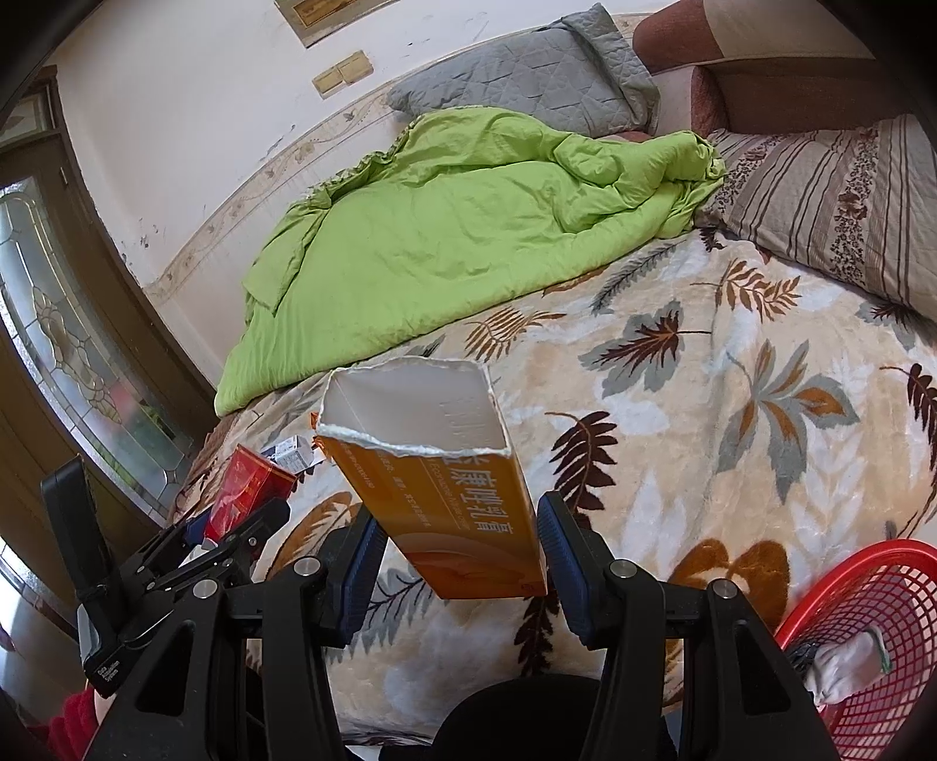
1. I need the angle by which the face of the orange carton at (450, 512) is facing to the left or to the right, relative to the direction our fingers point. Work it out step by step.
Normal (right, down, forward): [-0.06, 0.58, -0.81]
Fingers: [-0.02, -0.19, 0.98]
Result: left by 5°
